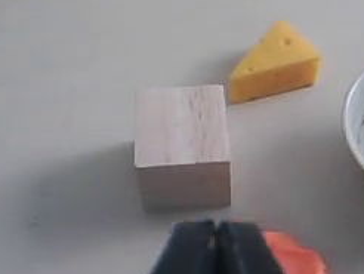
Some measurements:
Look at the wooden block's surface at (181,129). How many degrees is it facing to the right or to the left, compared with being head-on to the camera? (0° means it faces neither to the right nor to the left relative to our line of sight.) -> 5° left
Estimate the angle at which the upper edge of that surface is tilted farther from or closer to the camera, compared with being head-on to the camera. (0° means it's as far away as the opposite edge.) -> 34° farther
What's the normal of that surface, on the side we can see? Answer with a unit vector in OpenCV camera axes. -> (-0.07, -0.55, -0.83)
